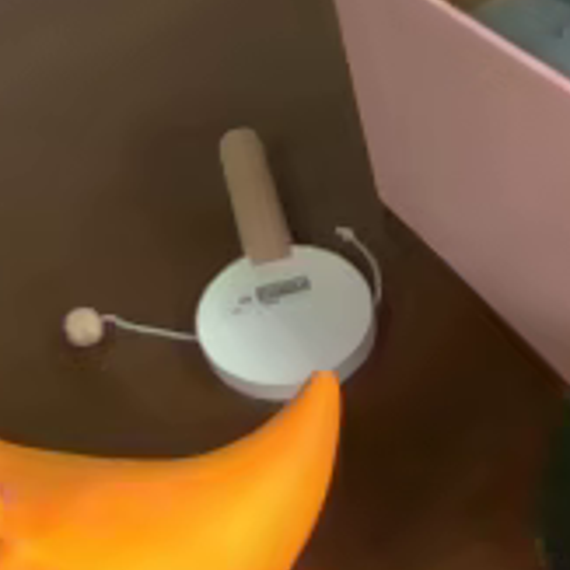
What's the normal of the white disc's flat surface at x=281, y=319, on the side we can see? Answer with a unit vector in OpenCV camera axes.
(-0.24, -0.66, -0.71)

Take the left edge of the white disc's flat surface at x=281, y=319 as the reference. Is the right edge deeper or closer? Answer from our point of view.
closer

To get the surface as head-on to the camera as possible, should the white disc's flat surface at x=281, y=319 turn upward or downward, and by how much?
turn it 41 deg down

